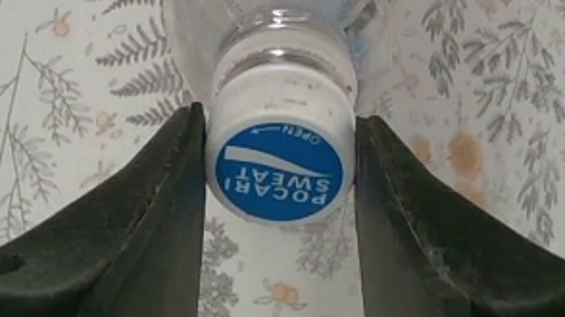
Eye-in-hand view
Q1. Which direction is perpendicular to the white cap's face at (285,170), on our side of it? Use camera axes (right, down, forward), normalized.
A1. [-0.02, 0.62, -0.79]

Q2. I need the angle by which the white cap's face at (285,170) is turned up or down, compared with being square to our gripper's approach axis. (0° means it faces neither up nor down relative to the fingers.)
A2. Up by 21 degrees.

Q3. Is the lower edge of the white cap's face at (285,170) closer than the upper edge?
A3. No.

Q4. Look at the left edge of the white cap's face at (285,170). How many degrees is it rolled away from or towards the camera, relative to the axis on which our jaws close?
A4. 0 degrees.

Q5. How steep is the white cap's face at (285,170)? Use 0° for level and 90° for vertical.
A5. 52 degrees.

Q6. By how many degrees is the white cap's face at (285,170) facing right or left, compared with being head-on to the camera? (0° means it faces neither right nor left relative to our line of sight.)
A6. Left by 1 degree.

